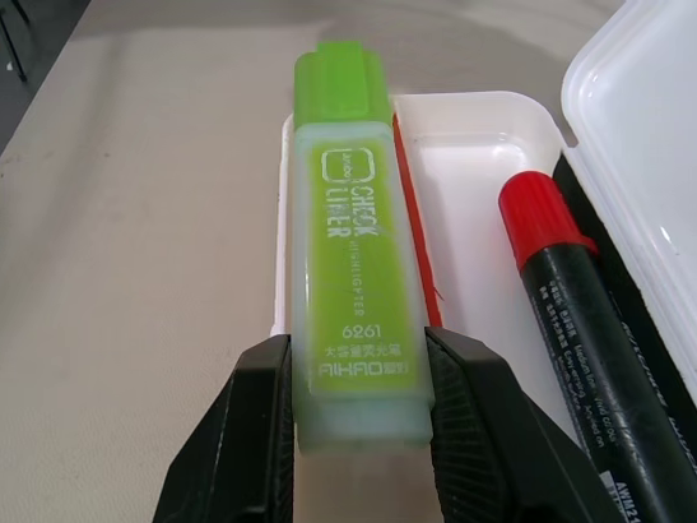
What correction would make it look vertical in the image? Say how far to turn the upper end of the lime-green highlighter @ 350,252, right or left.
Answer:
turn it right by 4 deg
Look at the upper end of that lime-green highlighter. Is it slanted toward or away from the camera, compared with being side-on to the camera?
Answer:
away
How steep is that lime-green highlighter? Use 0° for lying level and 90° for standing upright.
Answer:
3 deg
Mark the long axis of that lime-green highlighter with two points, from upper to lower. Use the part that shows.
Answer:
336,42 and 362,448
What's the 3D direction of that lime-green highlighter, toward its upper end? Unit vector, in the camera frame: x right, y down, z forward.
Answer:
(-0.05, -0.81, 0.59)
